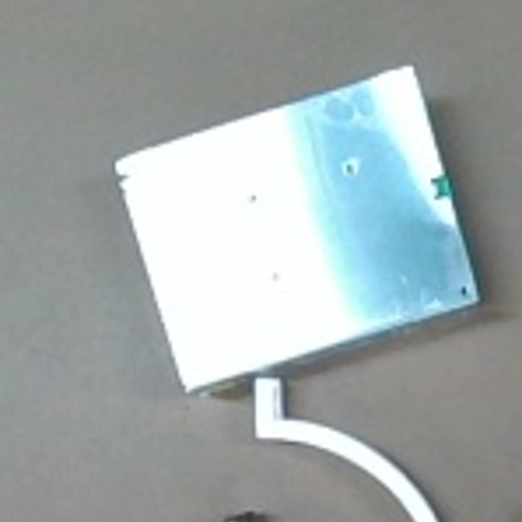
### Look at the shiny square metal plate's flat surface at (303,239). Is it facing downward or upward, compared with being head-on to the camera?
upward

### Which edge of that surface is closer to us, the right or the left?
the right edge

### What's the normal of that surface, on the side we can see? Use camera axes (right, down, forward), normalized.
(-0.17, -0.12, -0.98)

